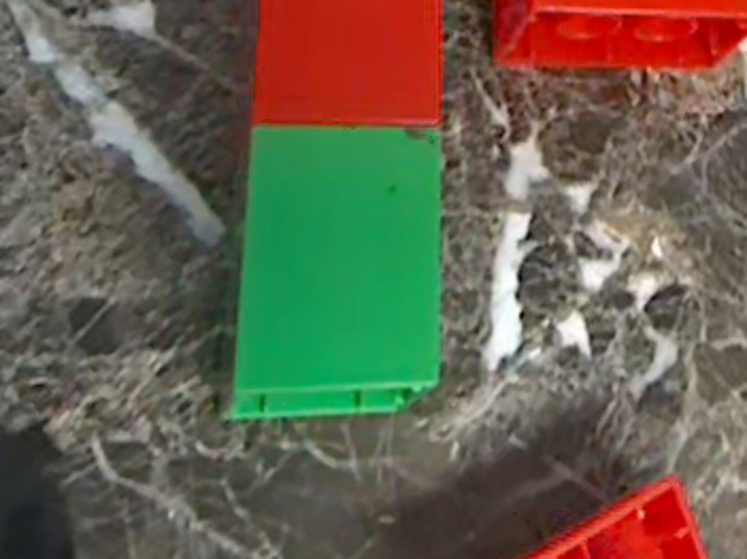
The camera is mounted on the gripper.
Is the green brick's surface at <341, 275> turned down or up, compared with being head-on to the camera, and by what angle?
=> 10 deg up
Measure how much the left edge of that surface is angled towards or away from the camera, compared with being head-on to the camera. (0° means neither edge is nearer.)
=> 8 deg towards the camera
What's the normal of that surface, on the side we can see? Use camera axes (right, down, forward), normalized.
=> [0.15, -0.17, -0.97]
